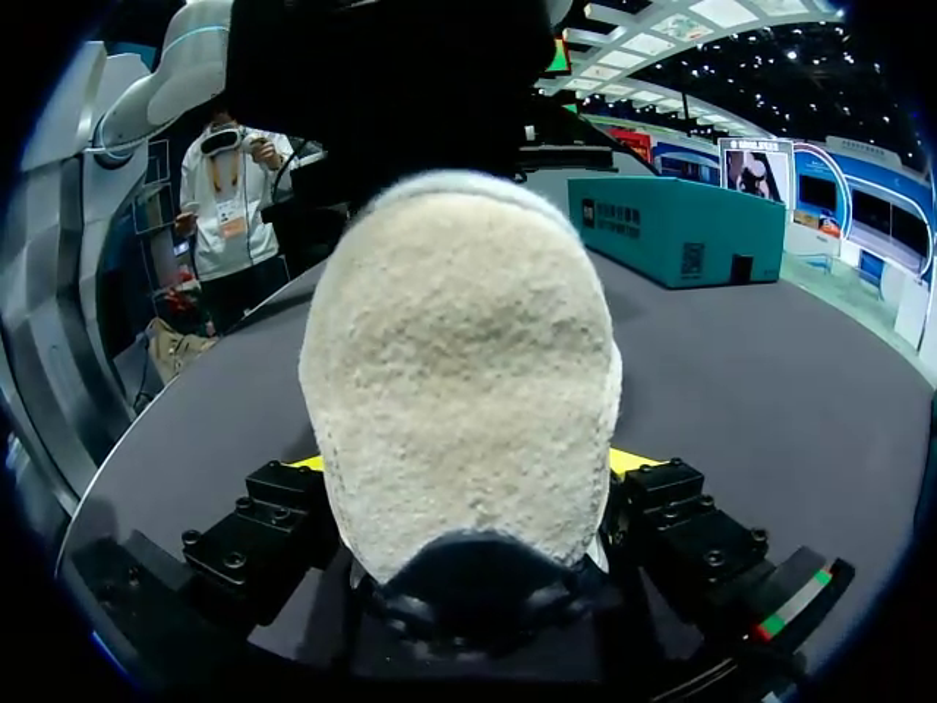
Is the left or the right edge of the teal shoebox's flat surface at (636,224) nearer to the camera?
right
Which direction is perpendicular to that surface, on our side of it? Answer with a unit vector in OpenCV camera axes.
x=-0.99, y=0.12, z=-0.02
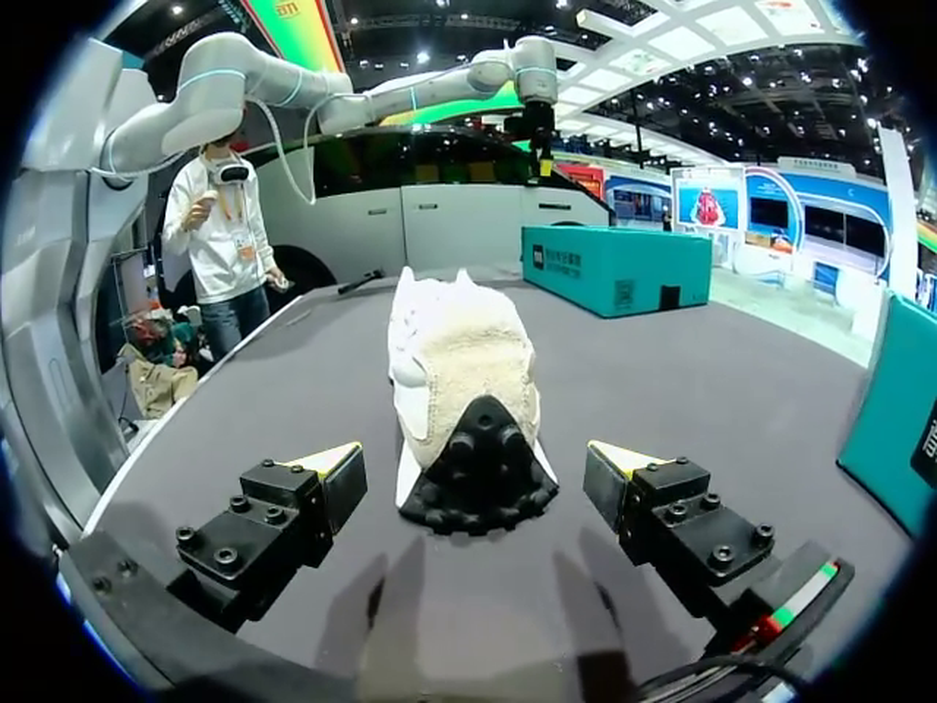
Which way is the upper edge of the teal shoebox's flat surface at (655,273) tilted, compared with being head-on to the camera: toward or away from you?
toward
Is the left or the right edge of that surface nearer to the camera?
left
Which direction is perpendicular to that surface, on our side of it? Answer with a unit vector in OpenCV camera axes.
x=0.20, y=0.36, z=-0.91
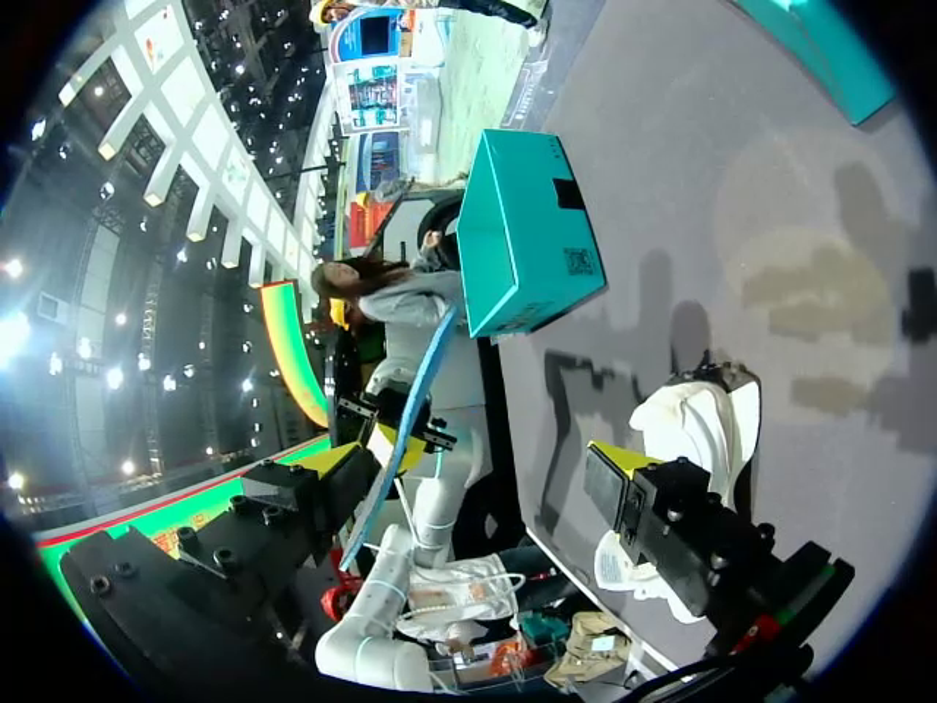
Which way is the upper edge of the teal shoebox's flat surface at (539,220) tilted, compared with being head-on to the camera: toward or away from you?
away
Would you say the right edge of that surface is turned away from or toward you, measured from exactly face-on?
away
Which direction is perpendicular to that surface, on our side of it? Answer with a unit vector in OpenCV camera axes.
x=0.17, y=-0.14, z=-0.98
